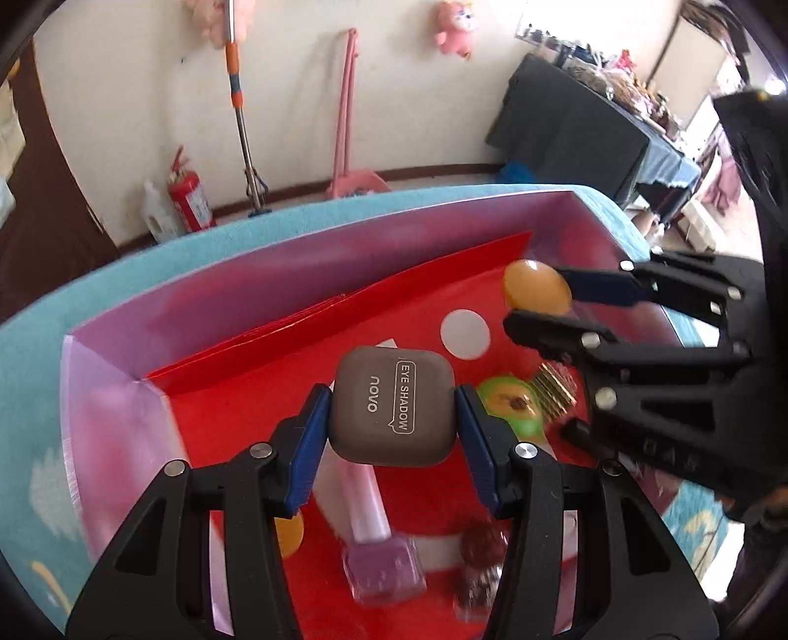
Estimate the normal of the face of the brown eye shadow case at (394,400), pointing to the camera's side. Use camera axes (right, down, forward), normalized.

x=0.06, y=-0.57, z=-0.82

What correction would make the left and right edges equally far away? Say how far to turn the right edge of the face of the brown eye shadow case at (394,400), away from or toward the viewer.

Turn it toward the viewer by 4°

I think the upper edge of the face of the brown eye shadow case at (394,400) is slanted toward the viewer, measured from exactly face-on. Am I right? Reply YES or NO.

NO

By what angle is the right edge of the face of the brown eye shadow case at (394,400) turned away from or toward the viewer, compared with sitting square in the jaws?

Away from the viewer by 2°

